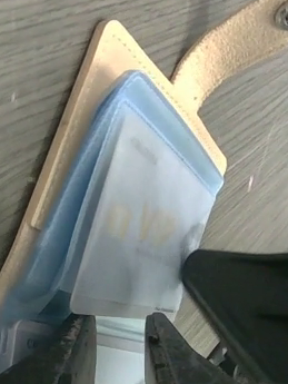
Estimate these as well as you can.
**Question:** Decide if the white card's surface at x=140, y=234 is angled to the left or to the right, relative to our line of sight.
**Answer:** to the right

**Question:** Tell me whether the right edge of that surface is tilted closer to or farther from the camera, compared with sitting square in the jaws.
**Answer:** farther from the camera

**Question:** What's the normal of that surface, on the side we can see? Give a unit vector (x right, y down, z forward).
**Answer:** (0.81, 0.18, -0.55)

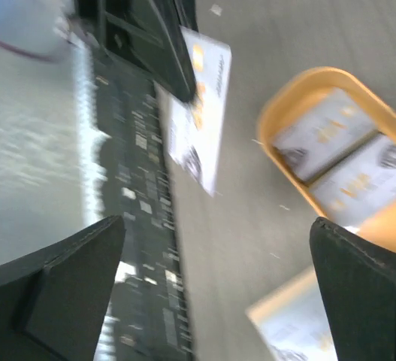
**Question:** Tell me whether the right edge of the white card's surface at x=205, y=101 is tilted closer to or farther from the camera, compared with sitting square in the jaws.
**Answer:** closer to the camera

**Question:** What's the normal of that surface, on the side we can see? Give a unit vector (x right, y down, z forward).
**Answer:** (-0.84, 0.17, -0.51)

